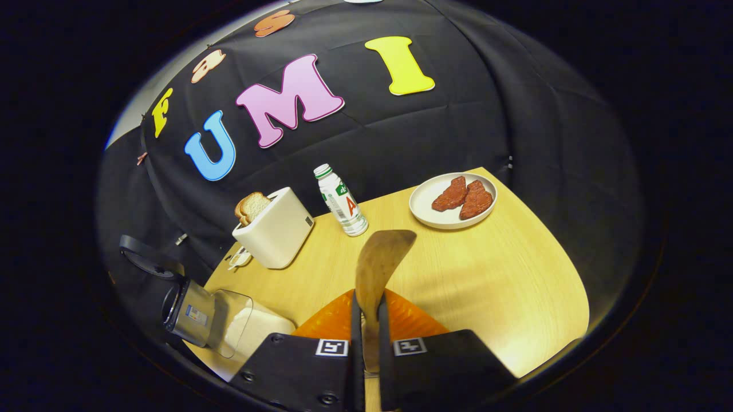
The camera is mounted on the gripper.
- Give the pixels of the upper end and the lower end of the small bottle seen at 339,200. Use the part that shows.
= 319,166 and 360,233
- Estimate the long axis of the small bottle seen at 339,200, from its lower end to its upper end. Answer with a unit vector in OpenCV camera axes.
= x=-0.42, y=-0.84, z=-0.34
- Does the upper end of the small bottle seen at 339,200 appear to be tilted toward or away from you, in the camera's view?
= toward
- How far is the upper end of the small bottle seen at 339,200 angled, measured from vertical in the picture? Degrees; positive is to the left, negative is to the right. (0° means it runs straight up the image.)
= 32
